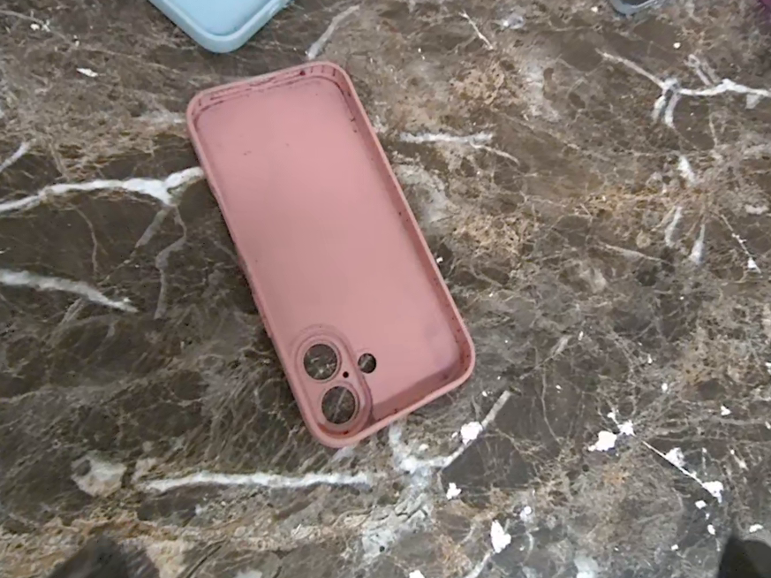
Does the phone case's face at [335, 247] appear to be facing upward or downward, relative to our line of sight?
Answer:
up
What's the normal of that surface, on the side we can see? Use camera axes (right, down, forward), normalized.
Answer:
x=0.20, y=-0.25, z=-0.95
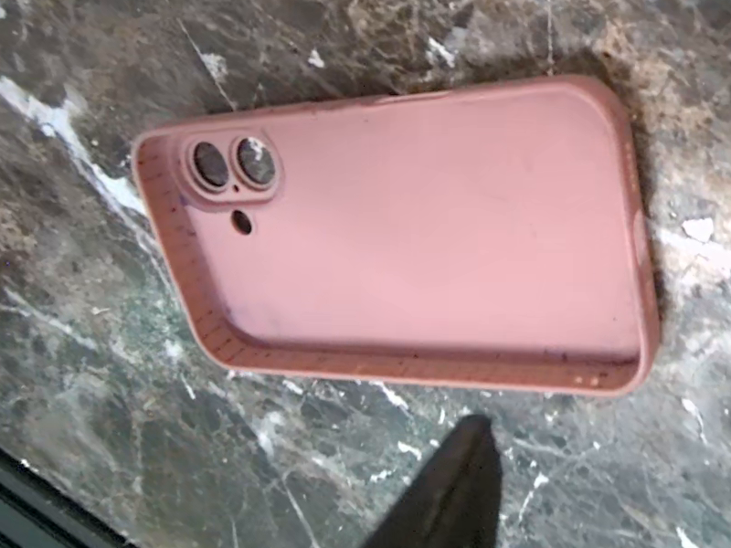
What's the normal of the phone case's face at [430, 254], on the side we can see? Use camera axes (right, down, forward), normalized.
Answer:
x=-0.62, y=0.45, z=-0.64
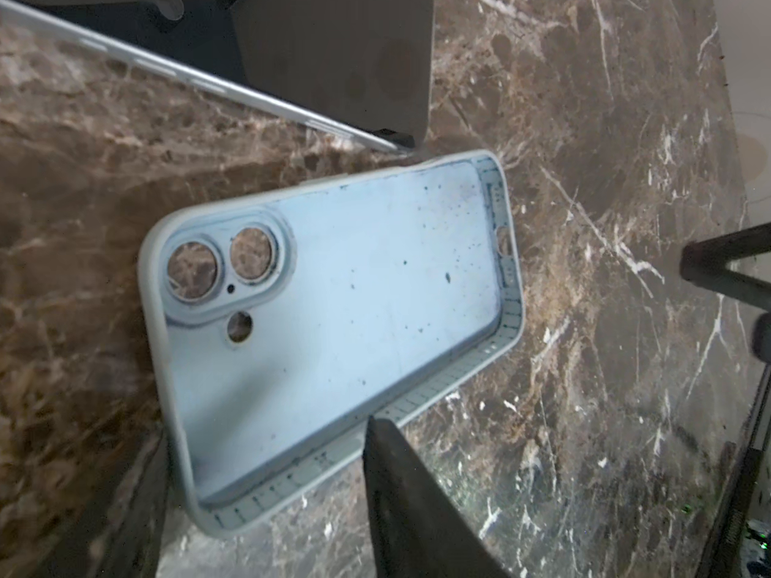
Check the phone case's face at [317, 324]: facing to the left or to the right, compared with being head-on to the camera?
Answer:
right
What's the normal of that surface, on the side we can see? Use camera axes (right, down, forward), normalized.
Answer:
x=0.74, y=0.05, z=-0.68
